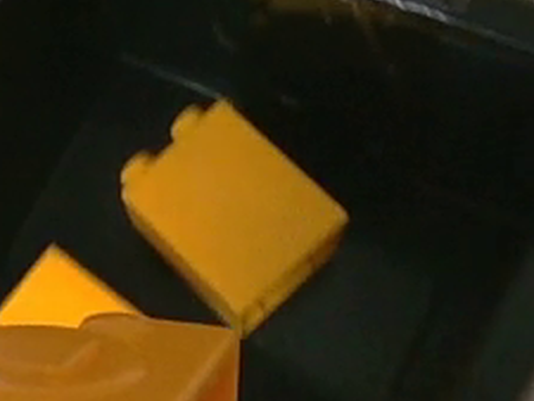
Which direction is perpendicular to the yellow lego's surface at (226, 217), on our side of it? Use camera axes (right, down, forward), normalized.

x=0.01, y=-0.26, z=-0.97

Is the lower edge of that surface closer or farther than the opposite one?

Closer

